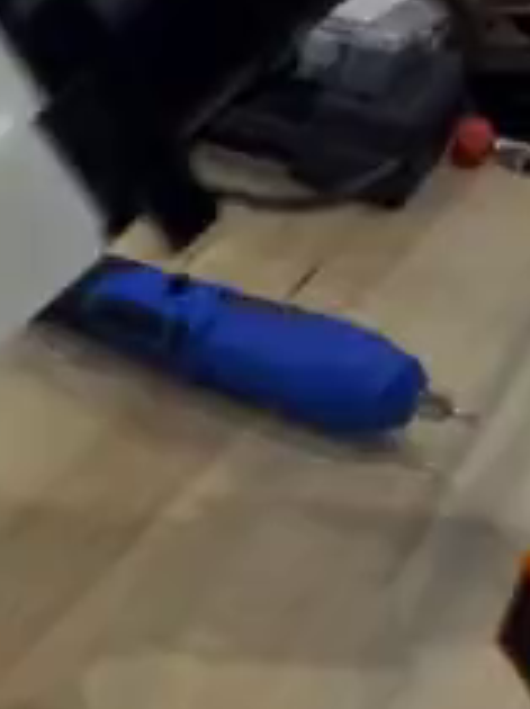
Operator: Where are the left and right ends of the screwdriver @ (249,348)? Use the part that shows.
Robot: (54,278) and (457,421)
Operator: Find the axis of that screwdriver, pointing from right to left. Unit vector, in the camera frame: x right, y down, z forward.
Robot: x=-0.90, y=-0.34, z=0.26
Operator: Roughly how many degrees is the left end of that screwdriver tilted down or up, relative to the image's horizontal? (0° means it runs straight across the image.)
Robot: up by 20°
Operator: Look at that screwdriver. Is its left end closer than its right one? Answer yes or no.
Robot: no
